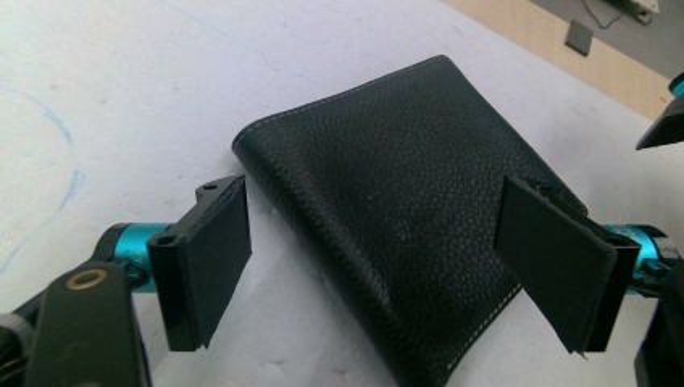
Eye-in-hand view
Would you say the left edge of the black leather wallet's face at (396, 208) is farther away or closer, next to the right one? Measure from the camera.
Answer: closer
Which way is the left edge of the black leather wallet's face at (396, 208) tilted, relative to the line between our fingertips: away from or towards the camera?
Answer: towards
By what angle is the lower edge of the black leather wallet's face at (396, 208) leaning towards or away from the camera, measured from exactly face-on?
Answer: towards by 27°
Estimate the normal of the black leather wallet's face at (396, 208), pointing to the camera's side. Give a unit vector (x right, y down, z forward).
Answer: [0.29, -0.45, -0.84]
